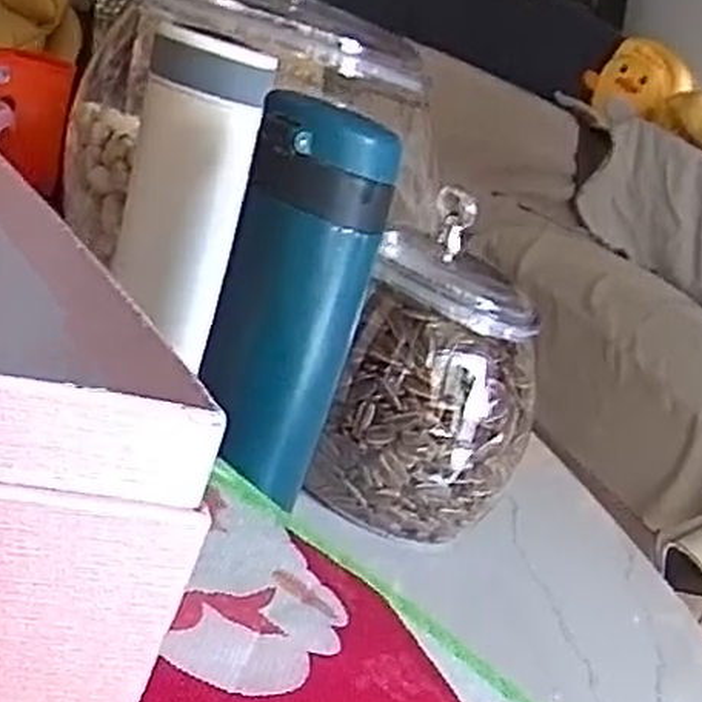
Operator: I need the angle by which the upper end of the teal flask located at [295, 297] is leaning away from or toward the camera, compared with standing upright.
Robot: 0°
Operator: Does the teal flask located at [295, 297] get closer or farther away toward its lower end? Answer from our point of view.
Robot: Farther away
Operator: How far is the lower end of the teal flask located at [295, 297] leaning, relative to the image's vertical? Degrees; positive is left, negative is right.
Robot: 12
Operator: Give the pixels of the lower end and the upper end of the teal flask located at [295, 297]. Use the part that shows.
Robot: [245, 491] and [331, 102]
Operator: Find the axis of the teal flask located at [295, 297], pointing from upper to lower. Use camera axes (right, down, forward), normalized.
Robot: (-0.30, 0.91, 0.27)
